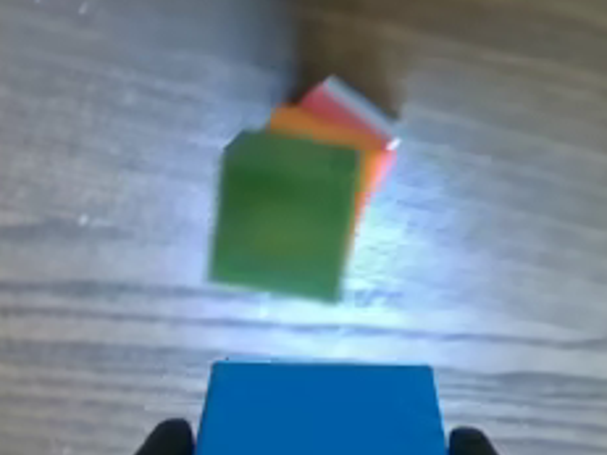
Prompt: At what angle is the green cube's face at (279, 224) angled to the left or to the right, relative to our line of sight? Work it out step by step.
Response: Normal (right, down, forward): [-0.05, 0.23, -0.97]
Result: 5° left

